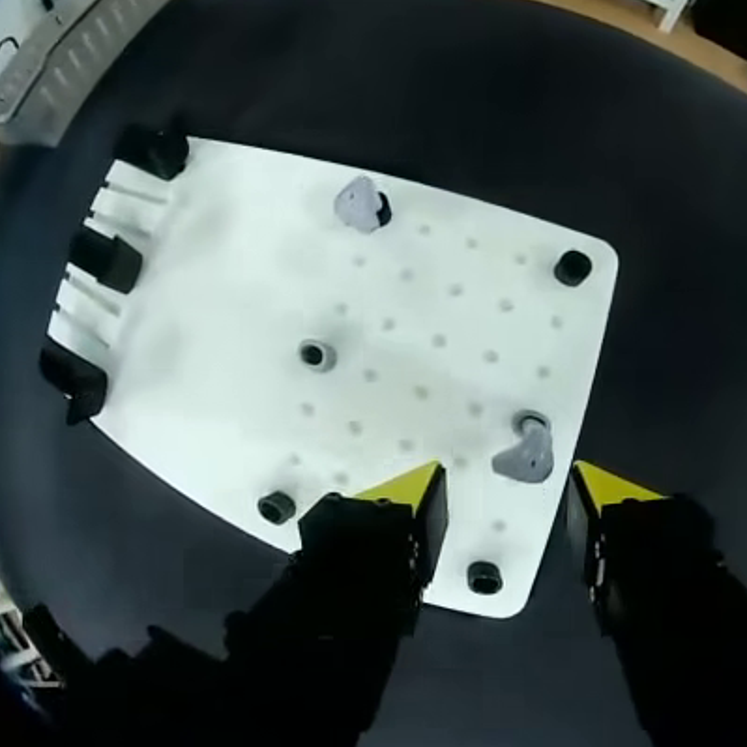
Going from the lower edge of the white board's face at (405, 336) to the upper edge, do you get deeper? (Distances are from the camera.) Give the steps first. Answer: Normal (right, down, forward): x=-0.20, y=-0.08, z=-0.98
Result: Yep
